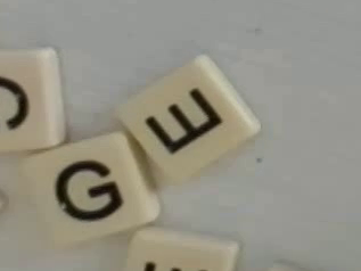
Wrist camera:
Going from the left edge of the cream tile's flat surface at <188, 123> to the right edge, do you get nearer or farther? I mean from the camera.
Nearer.
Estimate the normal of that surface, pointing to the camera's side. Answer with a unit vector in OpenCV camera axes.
[-0.39, 0.27, -0.88]
